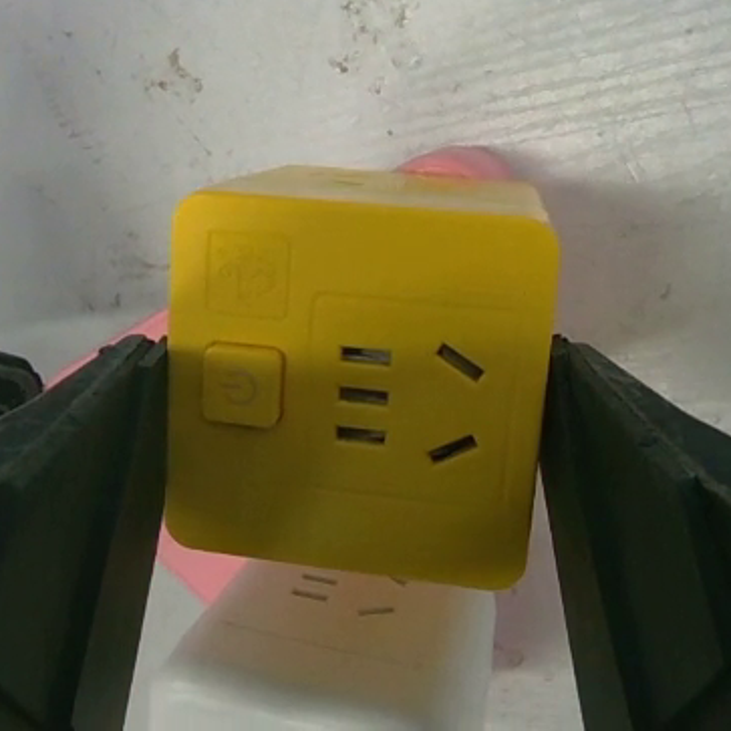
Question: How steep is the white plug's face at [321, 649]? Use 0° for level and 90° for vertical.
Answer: 82°

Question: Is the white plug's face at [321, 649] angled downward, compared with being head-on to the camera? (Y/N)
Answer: N

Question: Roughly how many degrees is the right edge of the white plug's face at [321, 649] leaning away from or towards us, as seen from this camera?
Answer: 0°

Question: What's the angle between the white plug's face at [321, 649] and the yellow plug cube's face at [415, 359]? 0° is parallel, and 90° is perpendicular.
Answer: 76°

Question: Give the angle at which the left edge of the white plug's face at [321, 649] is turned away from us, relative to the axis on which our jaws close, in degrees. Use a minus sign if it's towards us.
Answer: -1

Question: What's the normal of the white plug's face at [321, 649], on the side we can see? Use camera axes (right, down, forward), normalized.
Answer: (0.02, -0.90, -0.44)

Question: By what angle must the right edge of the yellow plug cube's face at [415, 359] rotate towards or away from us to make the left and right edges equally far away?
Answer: turn it 7° away from us

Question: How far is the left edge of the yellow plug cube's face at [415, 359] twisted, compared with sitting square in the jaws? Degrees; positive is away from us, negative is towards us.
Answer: 10

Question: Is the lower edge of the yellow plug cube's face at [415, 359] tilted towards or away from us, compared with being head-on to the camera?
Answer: away

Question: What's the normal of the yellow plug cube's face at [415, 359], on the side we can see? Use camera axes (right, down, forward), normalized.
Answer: (-0.17, 0.19, -0.97)

